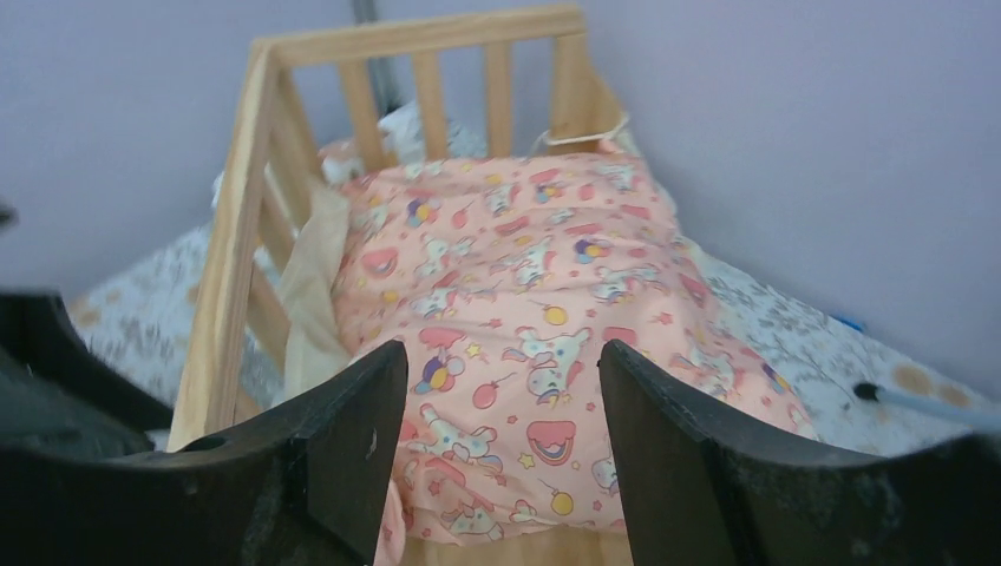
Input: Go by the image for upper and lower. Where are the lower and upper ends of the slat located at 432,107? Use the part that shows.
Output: 439,159 and 424,52
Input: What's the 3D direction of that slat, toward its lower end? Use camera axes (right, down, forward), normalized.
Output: (0.04, 0.67, 0.74)
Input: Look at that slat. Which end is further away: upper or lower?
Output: the lower end
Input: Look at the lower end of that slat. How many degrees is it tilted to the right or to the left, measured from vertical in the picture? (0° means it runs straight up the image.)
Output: 8° to the right
